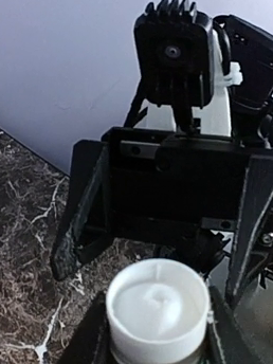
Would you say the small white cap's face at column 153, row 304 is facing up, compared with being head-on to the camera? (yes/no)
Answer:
yes
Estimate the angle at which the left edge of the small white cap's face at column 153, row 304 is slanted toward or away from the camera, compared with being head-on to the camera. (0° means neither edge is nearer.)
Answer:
toward by 3 deg
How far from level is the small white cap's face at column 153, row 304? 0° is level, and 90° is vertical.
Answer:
35 deg
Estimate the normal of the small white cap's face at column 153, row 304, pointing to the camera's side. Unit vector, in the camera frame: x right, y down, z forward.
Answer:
x=0.01, y=-0.66, z=-0.75
